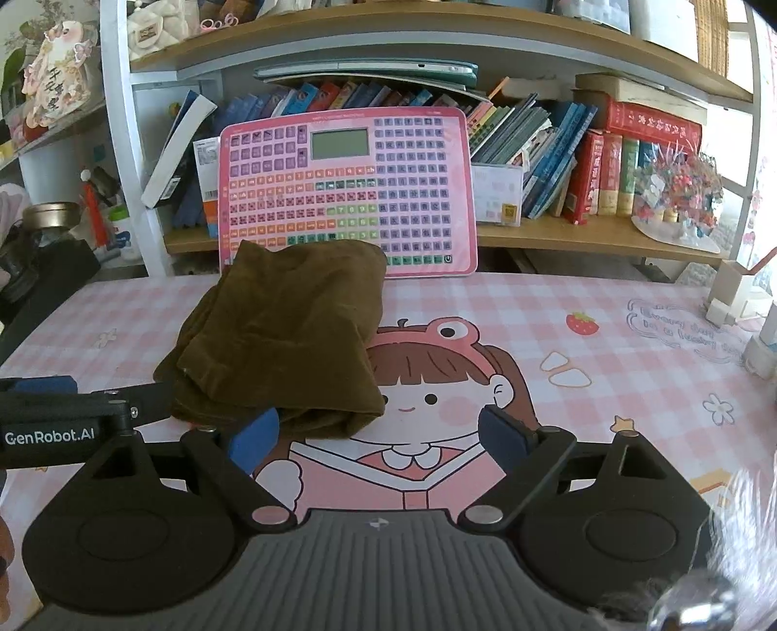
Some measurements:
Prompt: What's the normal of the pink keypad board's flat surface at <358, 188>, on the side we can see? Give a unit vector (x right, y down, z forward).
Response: [0.03, 0.12, -0.99]

